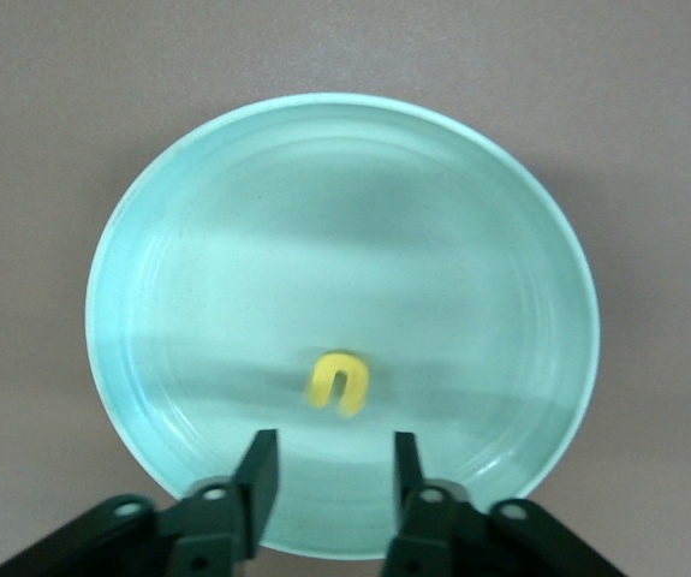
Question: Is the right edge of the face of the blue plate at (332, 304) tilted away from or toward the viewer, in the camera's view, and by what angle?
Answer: 6° toward

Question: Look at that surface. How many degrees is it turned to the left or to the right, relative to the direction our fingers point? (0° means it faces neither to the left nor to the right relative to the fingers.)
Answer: 2° left

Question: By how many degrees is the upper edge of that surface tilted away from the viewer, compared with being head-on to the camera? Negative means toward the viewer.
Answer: -20

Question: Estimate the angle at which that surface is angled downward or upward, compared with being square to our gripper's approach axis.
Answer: 12° down

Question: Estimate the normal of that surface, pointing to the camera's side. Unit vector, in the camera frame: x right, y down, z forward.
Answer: (-0.07, 0.31, -0.95)

